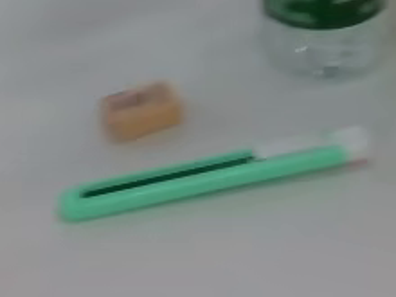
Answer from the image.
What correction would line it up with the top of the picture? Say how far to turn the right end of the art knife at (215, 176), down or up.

turn it down by 11 deg

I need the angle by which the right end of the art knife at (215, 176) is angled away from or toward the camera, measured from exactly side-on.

away by 5 deg

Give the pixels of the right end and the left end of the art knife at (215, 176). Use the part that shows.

(369, 145) and (58, 208)

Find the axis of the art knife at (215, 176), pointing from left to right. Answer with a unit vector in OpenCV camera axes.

[0.98, -0.19, 0.08]

